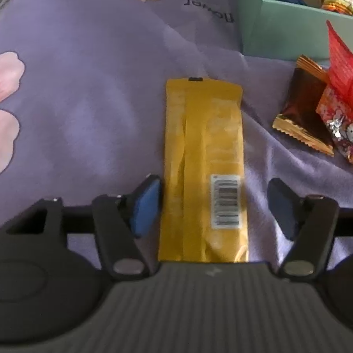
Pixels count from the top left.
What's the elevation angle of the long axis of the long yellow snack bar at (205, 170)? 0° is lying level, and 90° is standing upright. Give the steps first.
Ends: lower (207, 262); upper (204, 78)
Axis, upper to lower (right, down, forward): x=-0.03, y=0.94, z=-0.33
Up: x=0.01, y=-0.29, z=-0.96
Result: 3°
